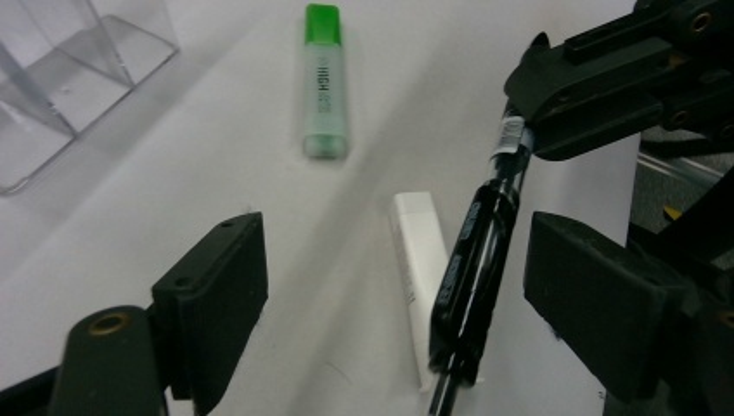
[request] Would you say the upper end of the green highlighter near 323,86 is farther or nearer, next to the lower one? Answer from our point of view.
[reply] Farther.
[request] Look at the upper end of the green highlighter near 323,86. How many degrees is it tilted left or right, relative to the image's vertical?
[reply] 1 deg left.
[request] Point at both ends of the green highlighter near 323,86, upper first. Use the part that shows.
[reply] 321,4 and 325,159
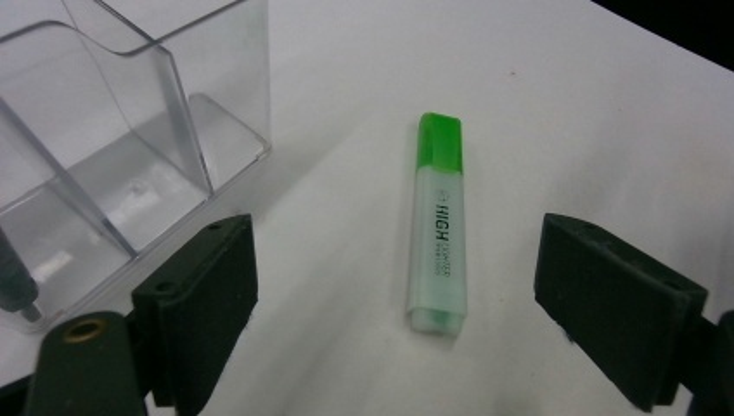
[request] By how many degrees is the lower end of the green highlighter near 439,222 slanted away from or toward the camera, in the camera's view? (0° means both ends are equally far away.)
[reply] 33 deg toward the camera.
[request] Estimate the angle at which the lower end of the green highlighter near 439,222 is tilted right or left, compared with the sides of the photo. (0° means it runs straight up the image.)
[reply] 0 deg.
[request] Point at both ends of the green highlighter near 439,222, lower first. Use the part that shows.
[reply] 439,334 and 439,113
